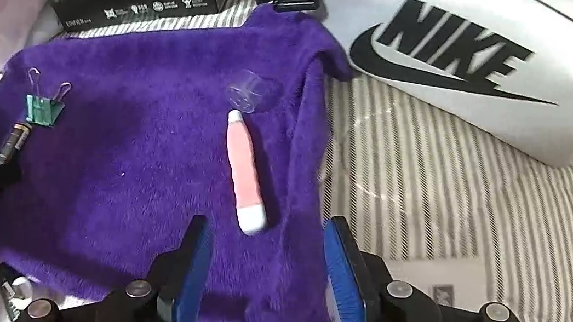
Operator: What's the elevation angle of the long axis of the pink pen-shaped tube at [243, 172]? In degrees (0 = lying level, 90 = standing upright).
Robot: 2 degrees
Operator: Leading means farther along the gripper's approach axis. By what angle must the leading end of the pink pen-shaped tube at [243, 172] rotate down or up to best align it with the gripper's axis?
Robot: turn it 39 degrees down
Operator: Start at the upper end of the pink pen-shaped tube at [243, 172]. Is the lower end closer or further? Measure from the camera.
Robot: closer
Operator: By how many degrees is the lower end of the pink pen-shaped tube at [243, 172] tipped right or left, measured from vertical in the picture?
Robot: 10 degrees right
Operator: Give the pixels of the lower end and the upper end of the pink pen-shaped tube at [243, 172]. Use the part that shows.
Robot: [255, 234] and [232, 110]
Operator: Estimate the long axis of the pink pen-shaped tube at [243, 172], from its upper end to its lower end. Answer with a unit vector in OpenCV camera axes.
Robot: [0.22, 0.83, -0.52]
